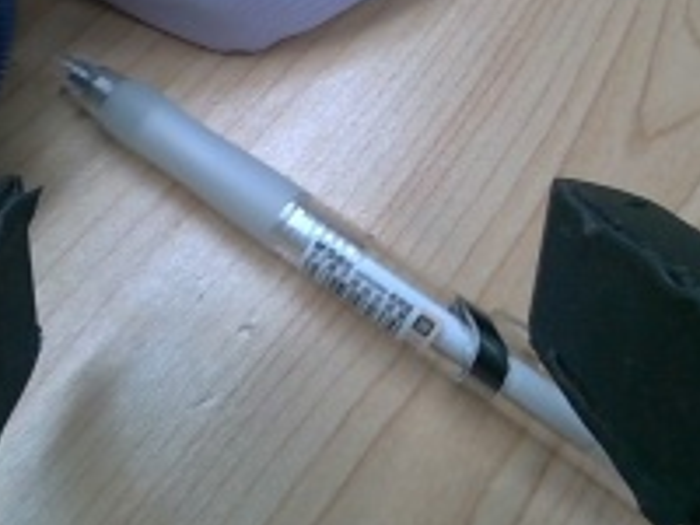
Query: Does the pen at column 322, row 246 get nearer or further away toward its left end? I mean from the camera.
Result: further away
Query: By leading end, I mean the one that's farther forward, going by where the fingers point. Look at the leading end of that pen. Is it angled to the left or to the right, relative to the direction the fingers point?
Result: left
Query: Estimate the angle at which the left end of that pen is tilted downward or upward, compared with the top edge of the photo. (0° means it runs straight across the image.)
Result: up by 35 degrees
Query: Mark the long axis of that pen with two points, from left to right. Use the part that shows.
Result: column 62, row 64 and column 603, row 444
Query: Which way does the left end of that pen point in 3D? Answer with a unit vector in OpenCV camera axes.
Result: (-0.81, -0.57, 0.11)
